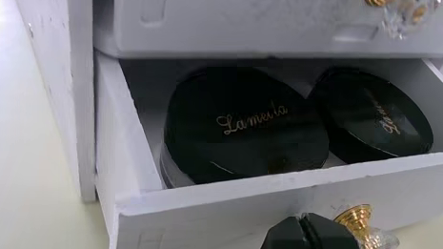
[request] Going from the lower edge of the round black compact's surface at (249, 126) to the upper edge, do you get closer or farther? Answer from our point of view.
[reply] Farther.
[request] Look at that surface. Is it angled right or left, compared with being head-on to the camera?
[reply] Right.
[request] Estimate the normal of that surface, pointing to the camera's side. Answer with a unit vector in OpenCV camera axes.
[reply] (0.20, -0.63, -0.75)
